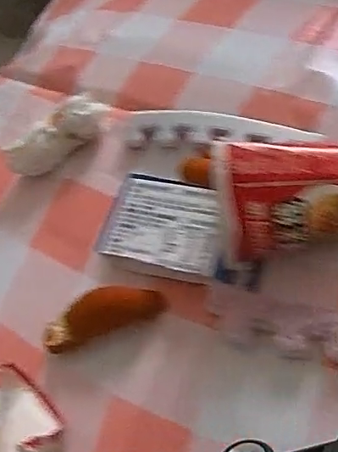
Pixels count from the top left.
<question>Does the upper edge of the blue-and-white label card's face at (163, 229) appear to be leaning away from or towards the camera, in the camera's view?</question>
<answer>away</answer>
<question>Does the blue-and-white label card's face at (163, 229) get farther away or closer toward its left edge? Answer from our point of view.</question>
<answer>farther away</answer>
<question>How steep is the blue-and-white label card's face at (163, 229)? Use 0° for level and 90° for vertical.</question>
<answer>1 deg</answer>
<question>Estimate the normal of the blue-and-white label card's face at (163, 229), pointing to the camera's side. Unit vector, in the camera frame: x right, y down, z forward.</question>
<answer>[-0.37, -0.53, -0.76]</answer>
